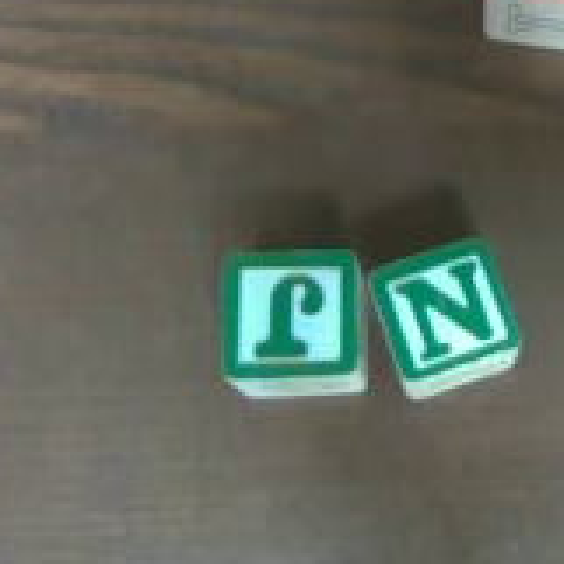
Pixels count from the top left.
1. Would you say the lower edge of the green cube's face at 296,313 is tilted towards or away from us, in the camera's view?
Towards us
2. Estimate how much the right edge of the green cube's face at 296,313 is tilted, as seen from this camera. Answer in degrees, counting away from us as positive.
-7
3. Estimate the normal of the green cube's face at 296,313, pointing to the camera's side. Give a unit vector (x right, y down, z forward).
(-0.14, -0.21, -0.97)
